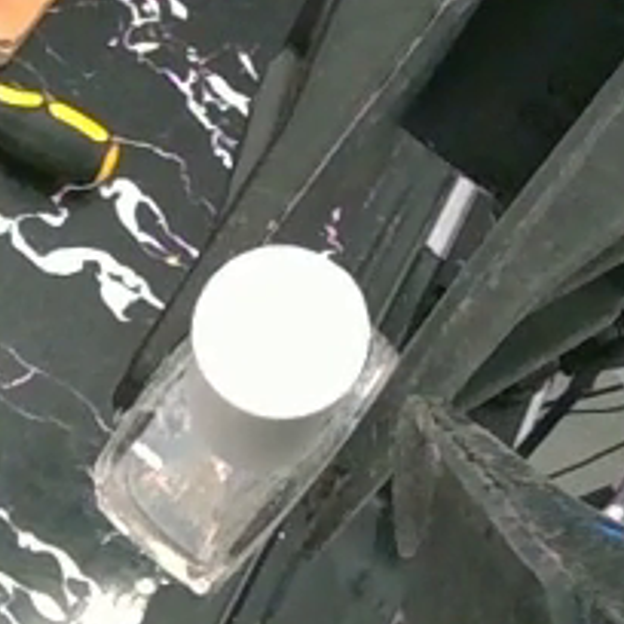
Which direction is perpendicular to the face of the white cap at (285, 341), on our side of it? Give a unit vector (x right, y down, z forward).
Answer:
(0.12, -0.19, -0.97)
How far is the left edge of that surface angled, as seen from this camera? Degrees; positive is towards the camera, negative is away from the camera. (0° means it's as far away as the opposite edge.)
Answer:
6
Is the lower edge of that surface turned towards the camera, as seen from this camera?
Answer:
yes
